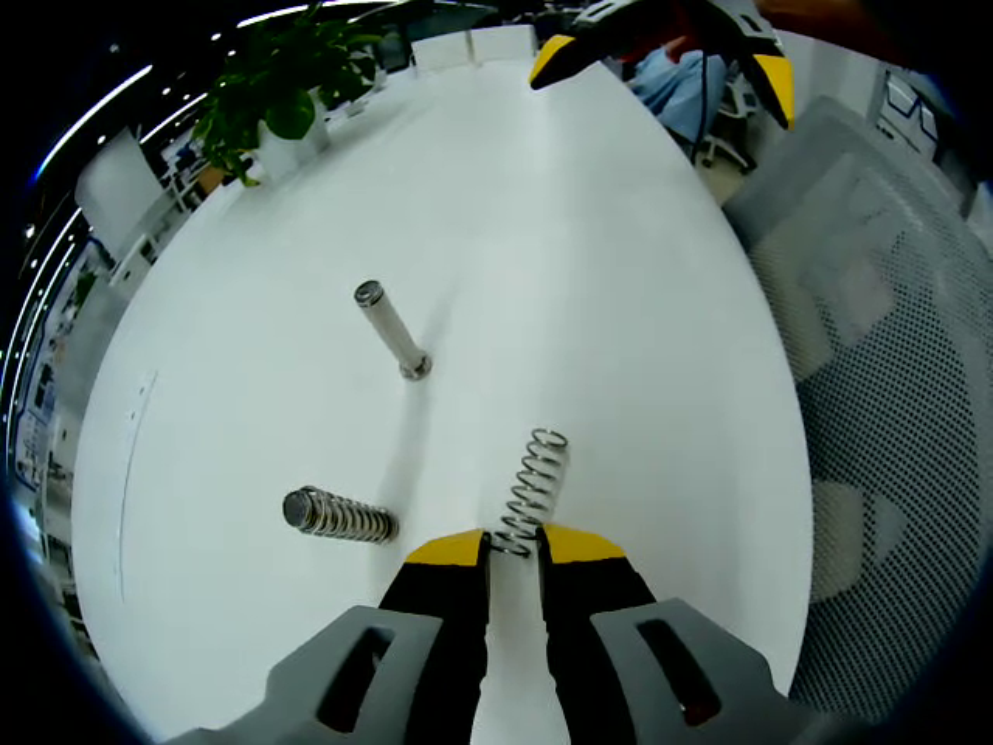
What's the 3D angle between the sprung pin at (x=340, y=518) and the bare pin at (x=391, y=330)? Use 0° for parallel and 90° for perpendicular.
4°
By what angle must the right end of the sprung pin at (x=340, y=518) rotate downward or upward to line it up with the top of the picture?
Turn it 14° upward
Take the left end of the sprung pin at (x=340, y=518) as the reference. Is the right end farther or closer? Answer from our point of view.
Farther
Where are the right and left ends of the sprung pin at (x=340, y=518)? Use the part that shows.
(x=398, y=530) and (x=282, y=502)
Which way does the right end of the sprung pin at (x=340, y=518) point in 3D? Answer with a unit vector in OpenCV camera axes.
[0.19, 0.50, 0.85]
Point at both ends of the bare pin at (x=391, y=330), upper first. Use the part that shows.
(x=361, y=283) and (x=423, y=376)
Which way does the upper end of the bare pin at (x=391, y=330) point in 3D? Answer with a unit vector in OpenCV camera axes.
[-0.14, -0.47, -0.87]
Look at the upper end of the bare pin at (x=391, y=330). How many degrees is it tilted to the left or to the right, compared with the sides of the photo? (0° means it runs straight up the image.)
34° to the left
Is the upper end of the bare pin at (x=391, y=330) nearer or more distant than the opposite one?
Nearer
